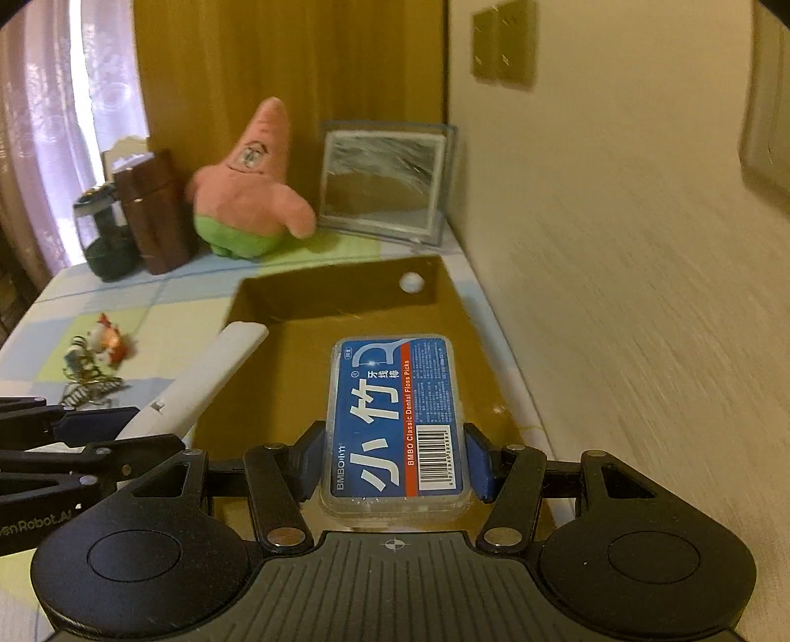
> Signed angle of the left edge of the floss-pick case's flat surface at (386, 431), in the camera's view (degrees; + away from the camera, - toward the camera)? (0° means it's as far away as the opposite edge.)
3
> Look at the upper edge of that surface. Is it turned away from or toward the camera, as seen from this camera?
Away from the camera.
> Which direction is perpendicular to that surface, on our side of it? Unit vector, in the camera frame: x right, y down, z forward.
(-0.02, -0.70, -0.71)
